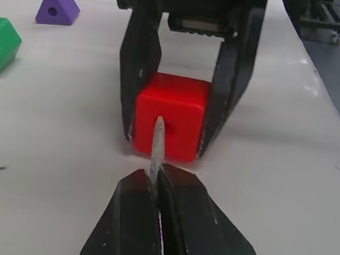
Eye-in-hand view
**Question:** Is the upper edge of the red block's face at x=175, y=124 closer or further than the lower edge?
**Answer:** closer

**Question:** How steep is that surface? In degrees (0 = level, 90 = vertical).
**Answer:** 80 degrees

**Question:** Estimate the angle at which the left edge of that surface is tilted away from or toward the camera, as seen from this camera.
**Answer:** 13 degrees away

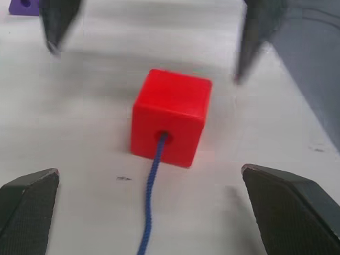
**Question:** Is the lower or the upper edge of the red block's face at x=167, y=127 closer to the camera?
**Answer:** upper

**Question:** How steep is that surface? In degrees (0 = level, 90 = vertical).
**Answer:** 87 degrees

